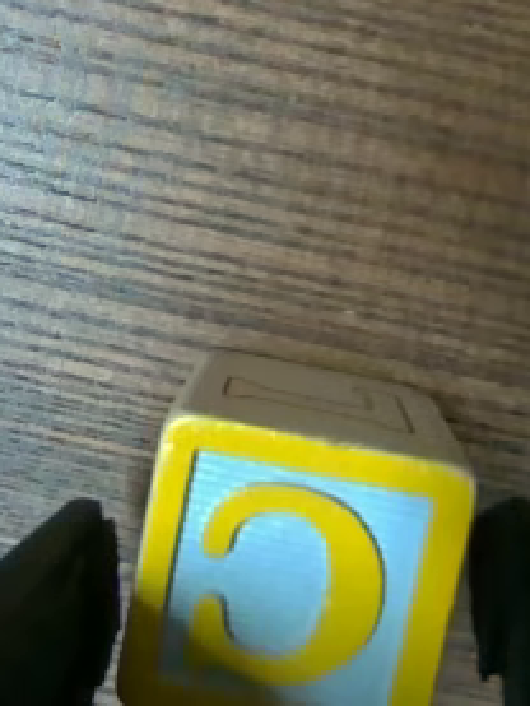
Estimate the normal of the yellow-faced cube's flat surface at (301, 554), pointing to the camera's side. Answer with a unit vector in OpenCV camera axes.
(-0.05, 0.15, -0.99)

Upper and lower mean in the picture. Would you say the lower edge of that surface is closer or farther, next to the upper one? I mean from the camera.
Farther.

